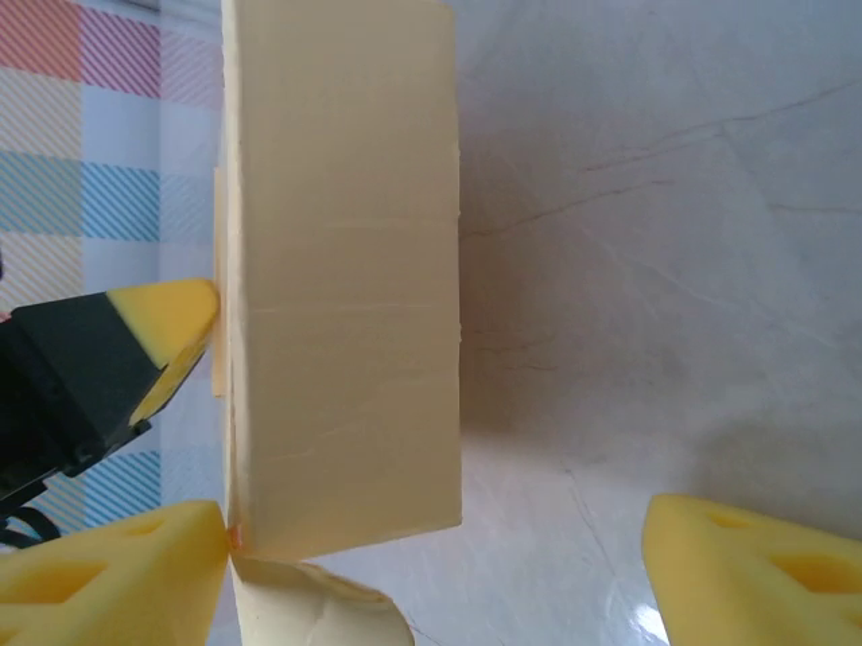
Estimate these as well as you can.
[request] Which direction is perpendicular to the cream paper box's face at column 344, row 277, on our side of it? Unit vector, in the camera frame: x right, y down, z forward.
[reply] x=0.28, y=0.02, z=-0.96
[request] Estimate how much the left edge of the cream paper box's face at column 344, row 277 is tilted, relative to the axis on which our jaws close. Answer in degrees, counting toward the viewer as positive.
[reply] 16
